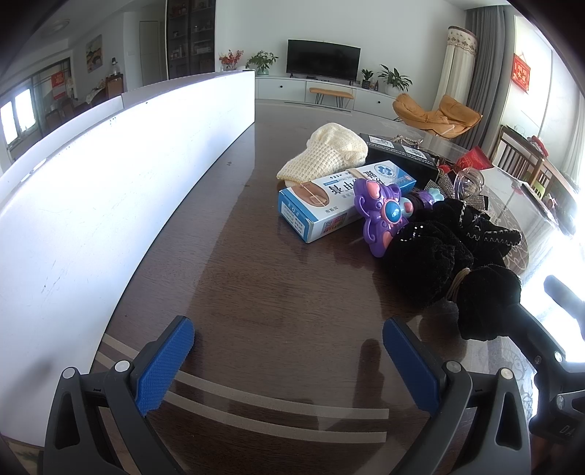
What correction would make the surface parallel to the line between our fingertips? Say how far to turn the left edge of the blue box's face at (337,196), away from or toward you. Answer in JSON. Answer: {"turn": "away", "degrees": 3}
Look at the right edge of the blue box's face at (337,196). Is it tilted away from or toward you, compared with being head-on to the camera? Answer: away
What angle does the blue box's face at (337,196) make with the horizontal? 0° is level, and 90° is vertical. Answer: 4 degrees
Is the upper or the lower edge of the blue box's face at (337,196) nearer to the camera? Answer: lower
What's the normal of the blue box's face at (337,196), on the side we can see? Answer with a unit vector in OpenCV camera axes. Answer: x=0.09, y=-0.65, z=-0.76
